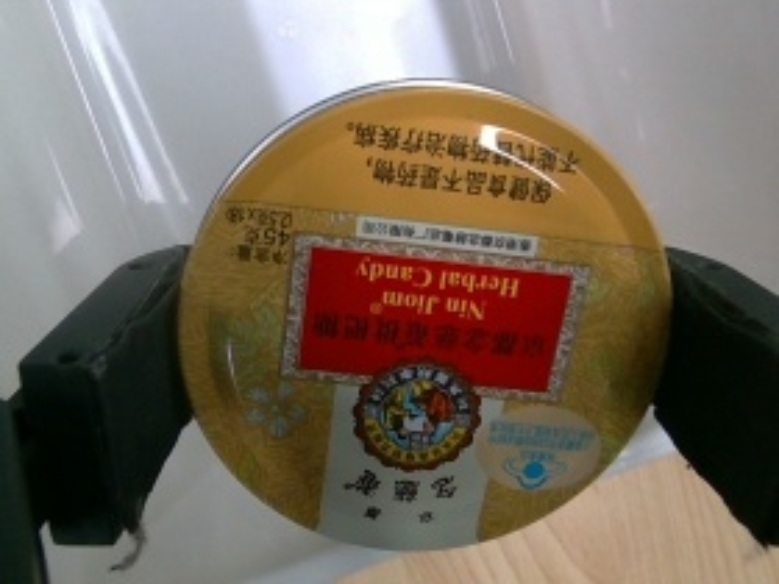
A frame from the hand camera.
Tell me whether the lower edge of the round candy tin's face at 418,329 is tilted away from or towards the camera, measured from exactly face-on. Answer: away
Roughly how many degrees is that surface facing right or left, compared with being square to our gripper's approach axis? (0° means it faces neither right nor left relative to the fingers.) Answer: 1° right
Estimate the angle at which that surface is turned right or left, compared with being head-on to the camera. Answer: 6° right
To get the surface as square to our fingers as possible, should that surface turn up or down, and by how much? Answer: turn it 4° down
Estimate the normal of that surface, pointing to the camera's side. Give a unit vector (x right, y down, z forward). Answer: [0.06, 0.30, -0.95]
